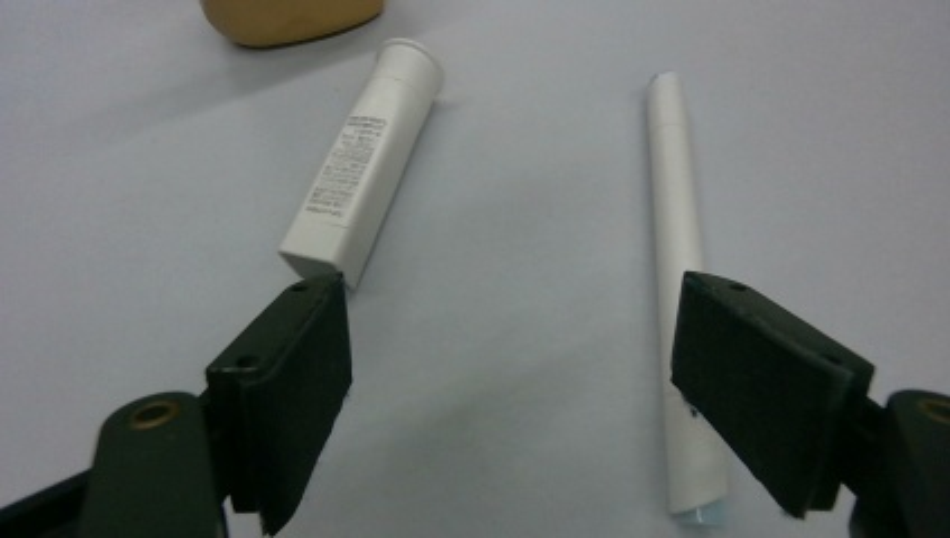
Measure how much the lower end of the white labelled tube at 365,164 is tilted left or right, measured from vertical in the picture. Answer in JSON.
{"direction": "left", "degrees": 26}
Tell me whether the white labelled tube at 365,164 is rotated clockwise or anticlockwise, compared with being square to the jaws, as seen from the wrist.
clockwise
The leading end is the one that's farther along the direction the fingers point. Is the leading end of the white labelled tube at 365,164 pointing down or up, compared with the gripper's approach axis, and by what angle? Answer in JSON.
{"direction": "up", "degrees": 48}
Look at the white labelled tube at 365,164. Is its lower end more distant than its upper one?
no
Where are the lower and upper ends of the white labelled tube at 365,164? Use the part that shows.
310,278 and 422,46
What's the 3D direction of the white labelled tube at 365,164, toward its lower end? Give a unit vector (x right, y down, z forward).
x=-0.29, y=0.87, z=-0.40
